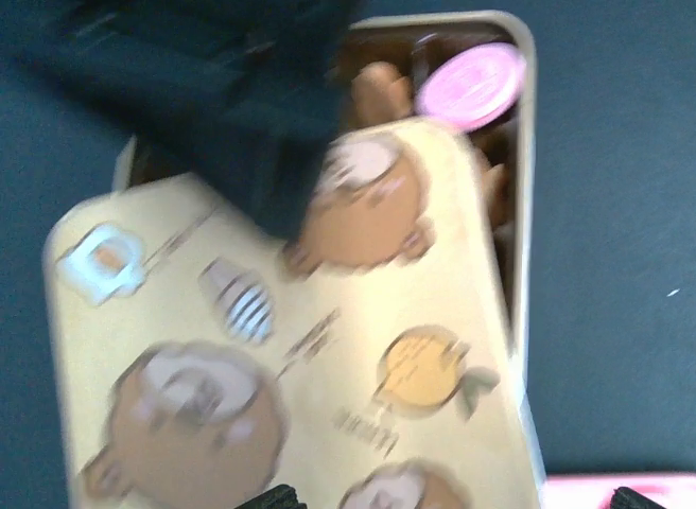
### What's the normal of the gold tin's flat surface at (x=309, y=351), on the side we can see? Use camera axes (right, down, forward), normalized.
[-0.43, -0.17, -0.89]

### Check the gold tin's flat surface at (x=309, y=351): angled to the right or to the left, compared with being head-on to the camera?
left

